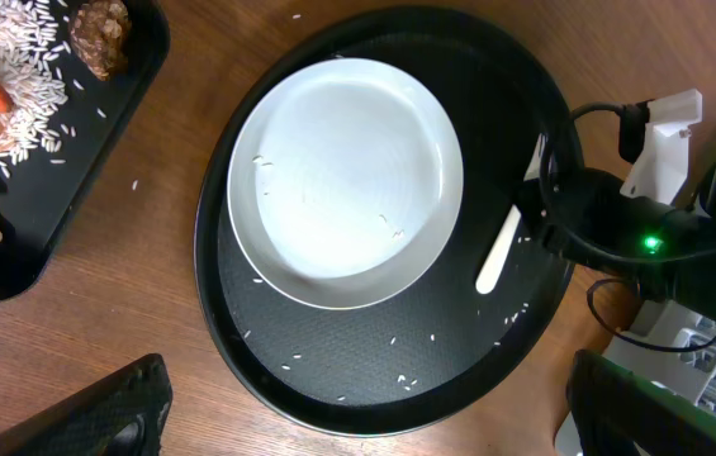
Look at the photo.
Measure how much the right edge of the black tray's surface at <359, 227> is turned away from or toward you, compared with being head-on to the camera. 22 deg away from me
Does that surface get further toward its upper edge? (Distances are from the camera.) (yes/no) No
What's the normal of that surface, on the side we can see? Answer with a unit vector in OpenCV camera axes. x=0.37, y=0.24, z=-0.90
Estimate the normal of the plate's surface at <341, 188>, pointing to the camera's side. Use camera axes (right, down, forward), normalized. x=0.36, y=0.25, z=-0.90
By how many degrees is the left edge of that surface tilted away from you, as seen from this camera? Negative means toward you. -19
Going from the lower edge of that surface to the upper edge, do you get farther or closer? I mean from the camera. Closer
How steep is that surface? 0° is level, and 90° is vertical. 2 deg
